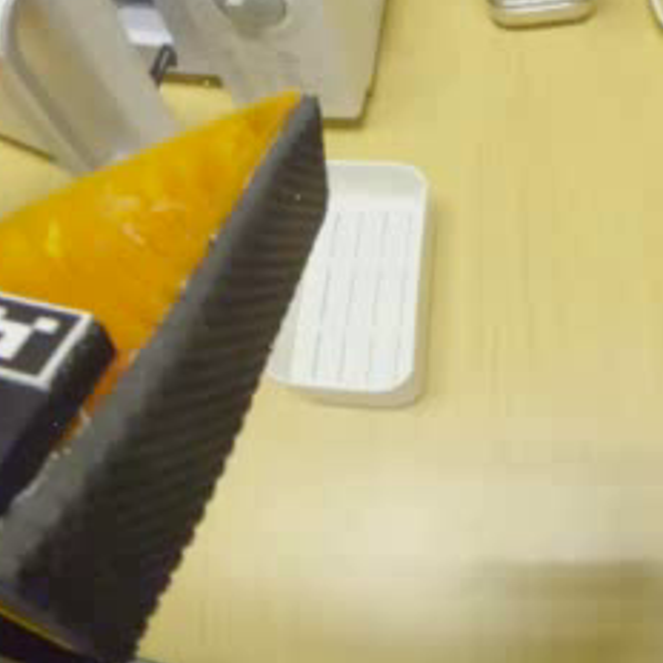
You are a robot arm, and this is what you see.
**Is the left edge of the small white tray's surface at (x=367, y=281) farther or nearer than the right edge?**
Farther.

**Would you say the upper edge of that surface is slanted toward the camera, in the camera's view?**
No.

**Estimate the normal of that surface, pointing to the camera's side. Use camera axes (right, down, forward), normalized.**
x=-0.35, y=-0.42, z=-0.84

